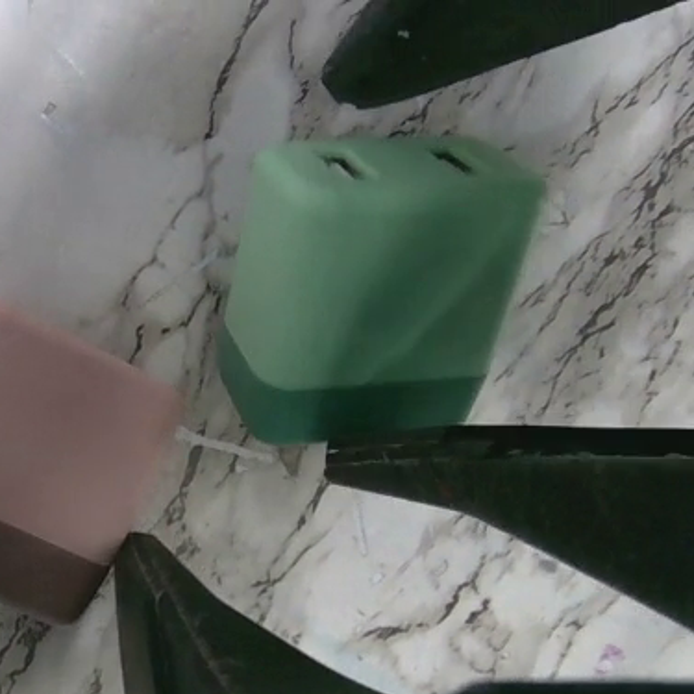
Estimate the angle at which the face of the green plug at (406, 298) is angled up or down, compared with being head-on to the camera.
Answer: 23° down
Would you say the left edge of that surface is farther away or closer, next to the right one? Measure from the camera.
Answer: Closer
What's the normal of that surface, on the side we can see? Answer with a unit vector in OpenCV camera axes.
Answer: [0.43, 0.39, -0.81]
